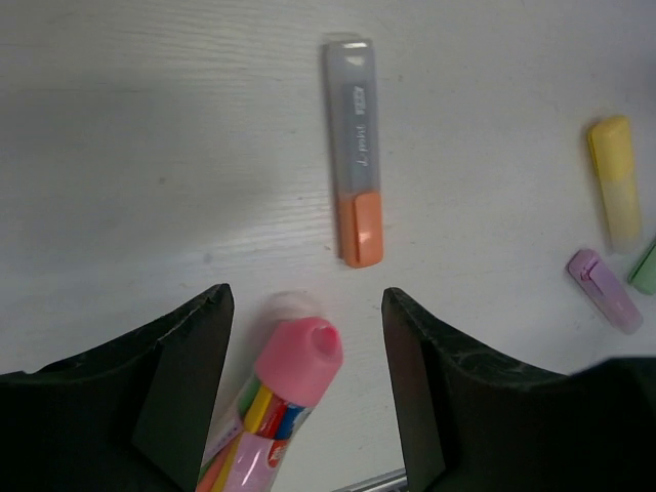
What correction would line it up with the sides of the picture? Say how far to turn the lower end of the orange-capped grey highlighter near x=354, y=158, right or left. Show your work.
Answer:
Ends: lower x=359, y=268; upper x=348, y=37
Result: turn it left by 3°
